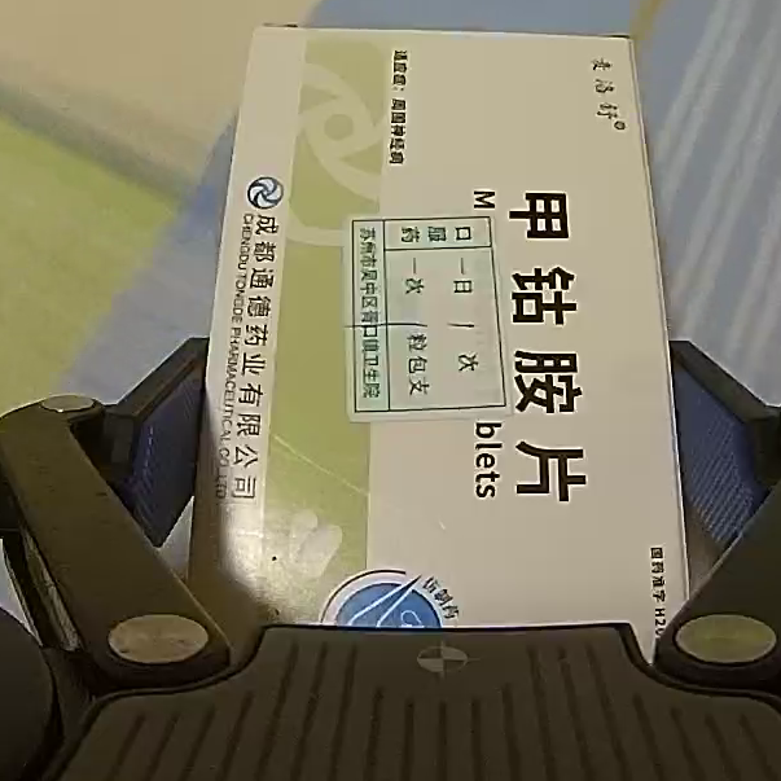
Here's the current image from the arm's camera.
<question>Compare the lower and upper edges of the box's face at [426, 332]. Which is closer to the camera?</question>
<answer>lower</answer>
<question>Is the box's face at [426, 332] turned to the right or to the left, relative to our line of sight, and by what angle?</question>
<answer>0°</answer>
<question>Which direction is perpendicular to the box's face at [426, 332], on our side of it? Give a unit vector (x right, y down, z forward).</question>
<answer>[-0.04, -0.33, -0.94]</answer>
